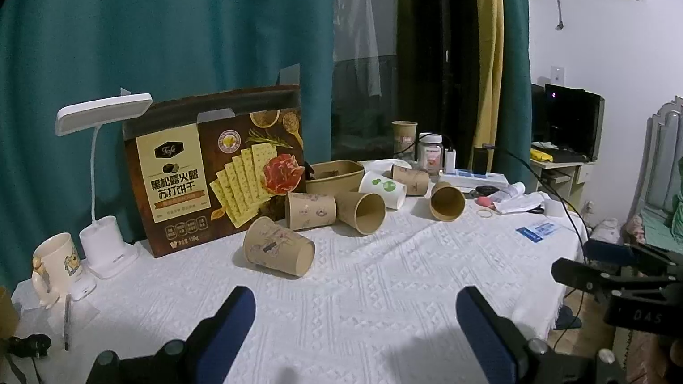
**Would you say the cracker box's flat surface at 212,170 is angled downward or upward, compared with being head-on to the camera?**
downward

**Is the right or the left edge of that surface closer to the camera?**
the left edge

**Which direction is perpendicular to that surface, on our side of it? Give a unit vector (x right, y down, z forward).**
x=0.57, y=0.26, z=-0.78

